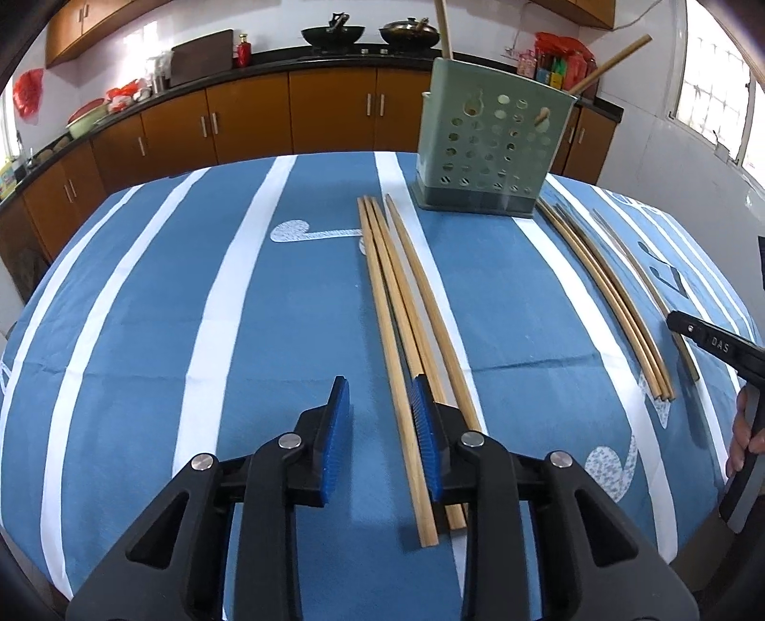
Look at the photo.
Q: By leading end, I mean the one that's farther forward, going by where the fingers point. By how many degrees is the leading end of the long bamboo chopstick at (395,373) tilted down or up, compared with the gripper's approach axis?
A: up by 35°
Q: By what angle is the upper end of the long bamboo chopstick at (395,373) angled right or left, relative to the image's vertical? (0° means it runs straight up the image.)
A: left by 11°
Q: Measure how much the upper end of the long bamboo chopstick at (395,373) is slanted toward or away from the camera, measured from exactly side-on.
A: away by 40°
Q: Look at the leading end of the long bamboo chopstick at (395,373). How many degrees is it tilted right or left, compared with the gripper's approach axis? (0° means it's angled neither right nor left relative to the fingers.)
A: left by 10°
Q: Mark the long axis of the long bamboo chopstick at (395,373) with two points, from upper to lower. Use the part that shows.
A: (360,198) and (430,546)
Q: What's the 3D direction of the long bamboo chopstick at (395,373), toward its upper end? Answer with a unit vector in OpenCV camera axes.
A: x=-0.15, y=-0.76, z=0.63
